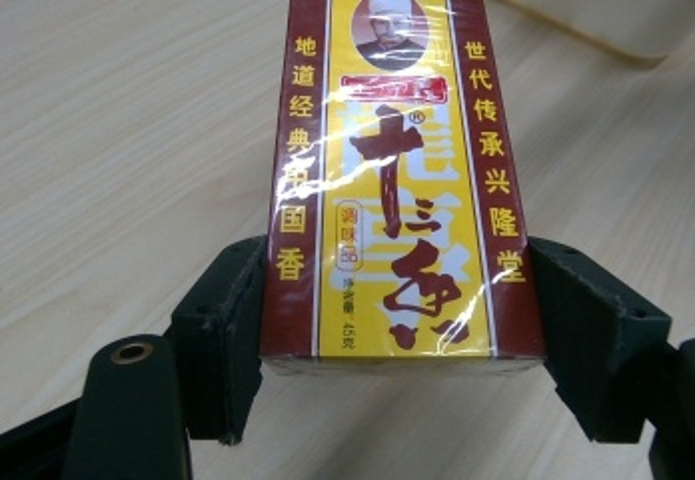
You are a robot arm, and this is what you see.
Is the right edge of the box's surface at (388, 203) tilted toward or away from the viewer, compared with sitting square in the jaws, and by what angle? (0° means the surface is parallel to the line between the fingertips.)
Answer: away from the viewer by 1°
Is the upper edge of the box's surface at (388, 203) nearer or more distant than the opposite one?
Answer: more distant
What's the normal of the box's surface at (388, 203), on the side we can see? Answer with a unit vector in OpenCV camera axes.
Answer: x=-0.01, y=-0.39, z=-0.92
